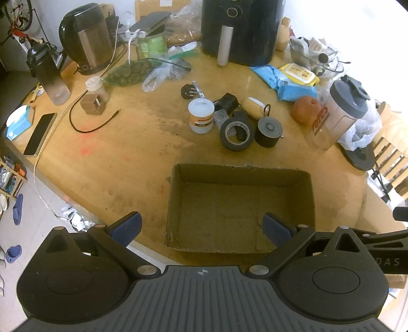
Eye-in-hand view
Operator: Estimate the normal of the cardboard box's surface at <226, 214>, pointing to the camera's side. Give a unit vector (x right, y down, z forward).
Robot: (0.02, -0.44, -0.90)
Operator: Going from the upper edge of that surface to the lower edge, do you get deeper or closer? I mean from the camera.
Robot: closer
